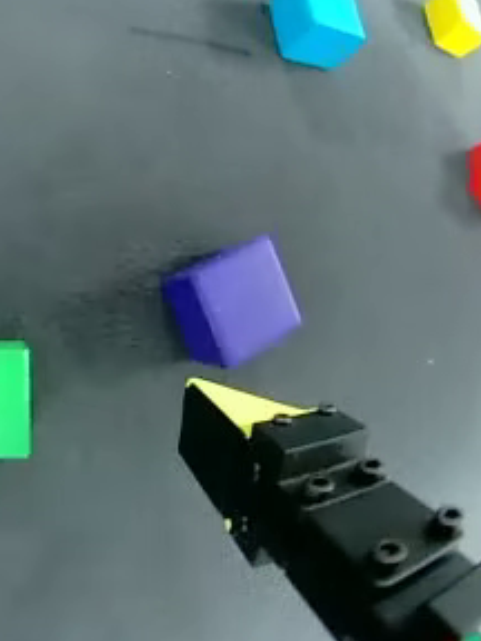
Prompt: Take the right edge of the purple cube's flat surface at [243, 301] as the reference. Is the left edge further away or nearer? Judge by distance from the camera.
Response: Nearer.

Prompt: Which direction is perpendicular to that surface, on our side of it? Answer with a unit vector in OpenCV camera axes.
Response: [0.47, 0.03, -0.88]

